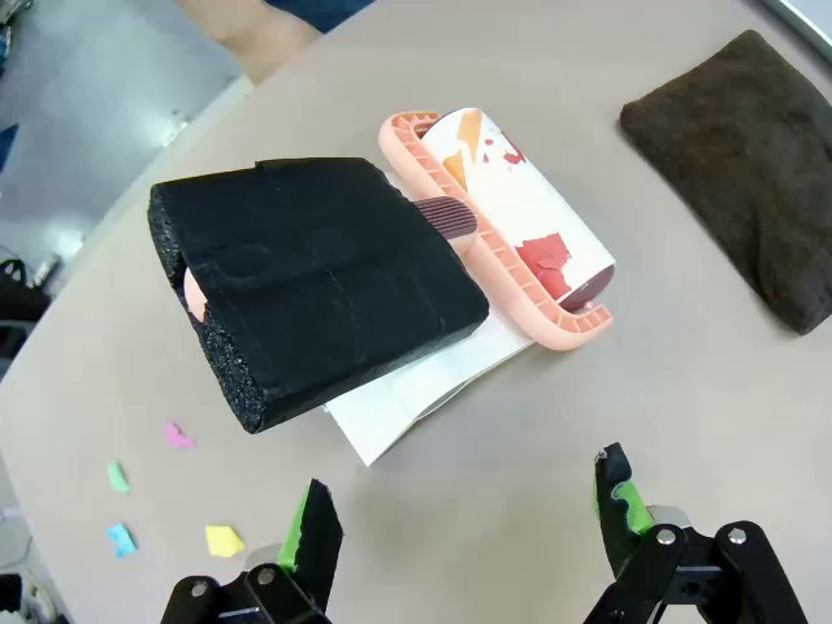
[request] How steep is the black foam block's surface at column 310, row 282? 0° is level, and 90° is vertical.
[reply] 43°
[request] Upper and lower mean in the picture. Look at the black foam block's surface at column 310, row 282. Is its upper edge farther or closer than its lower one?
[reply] farther
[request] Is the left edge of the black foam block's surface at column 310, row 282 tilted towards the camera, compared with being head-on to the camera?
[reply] yes
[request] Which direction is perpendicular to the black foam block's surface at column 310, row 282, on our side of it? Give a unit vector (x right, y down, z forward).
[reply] x=0.44, y=-0.50, z=-0.75
